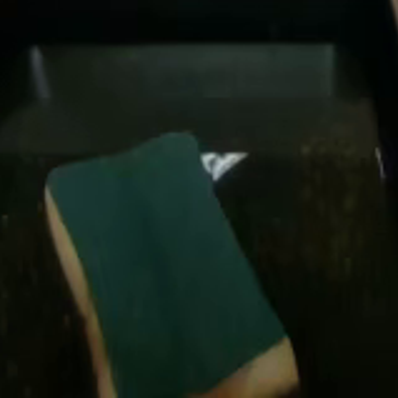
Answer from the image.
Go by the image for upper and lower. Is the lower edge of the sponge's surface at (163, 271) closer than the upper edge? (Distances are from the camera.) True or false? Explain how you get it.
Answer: Normal (right, down, forward): (-0.03, -0.63, -0.78)
Result: True.
